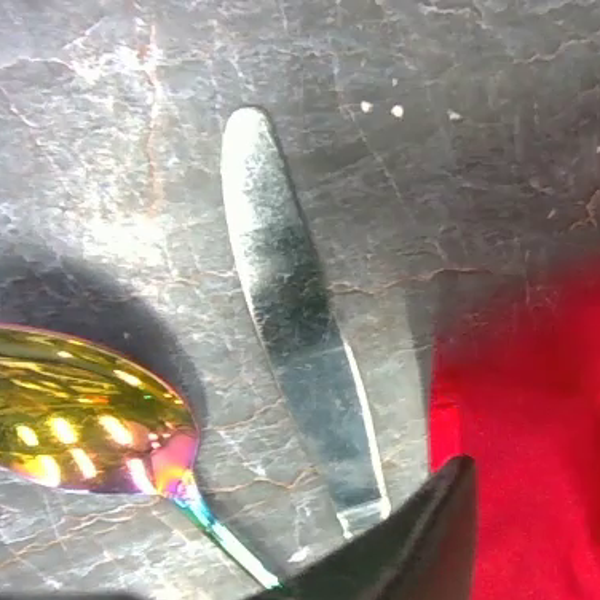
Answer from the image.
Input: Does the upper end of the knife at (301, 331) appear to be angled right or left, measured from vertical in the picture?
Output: left
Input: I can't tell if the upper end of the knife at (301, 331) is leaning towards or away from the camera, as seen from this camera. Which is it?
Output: towards
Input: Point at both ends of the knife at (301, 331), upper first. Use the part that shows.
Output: (226, 111) and (370, 530)
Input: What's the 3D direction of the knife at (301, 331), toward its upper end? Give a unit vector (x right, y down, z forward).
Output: (-0.28, -0.91, -0.32)
